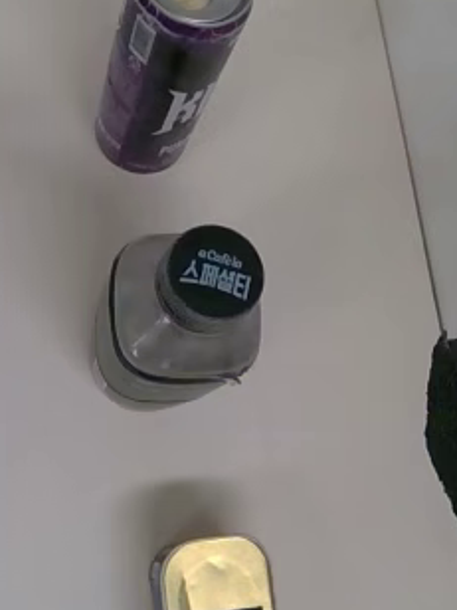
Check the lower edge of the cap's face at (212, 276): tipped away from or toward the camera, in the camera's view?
toward the camera
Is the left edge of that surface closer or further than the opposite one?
closer
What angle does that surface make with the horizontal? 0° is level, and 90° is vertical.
1 degree
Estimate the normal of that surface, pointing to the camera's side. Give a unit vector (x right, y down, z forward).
x=0.26, y=-0.25, z=-0.93
